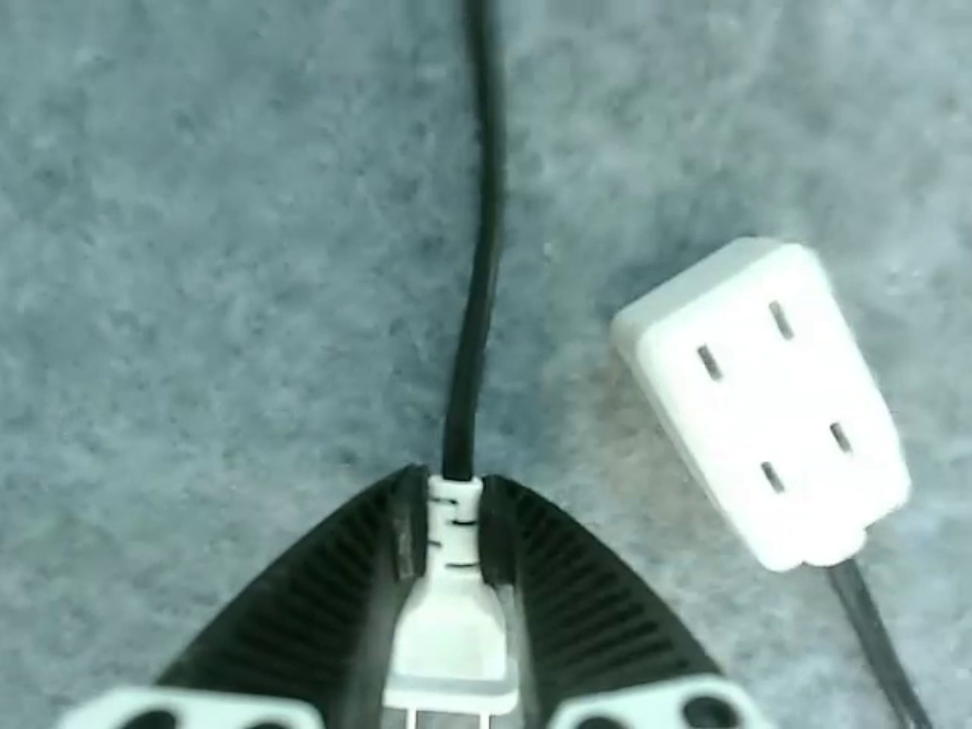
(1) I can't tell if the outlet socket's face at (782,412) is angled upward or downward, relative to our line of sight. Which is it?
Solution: downward
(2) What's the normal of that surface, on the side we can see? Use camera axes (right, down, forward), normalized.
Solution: (0.03, 0.15, -0.99)
